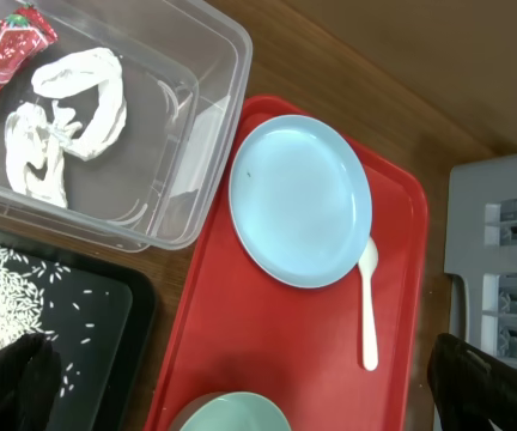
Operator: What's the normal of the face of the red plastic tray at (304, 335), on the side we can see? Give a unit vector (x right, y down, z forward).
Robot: x=0.50, y=-0.14, z=-0.86
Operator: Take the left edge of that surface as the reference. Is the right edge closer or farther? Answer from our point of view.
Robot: farther
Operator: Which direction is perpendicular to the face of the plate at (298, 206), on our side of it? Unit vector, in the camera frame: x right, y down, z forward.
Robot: x=0.49, y=-0.14, z=-0.86
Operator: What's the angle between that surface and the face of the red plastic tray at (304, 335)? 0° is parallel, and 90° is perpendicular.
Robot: 0°
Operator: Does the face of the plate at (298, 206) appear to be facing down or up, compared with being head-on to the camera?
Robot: up
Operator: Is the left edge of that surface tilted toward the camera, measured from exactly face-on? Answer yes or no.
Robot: yes
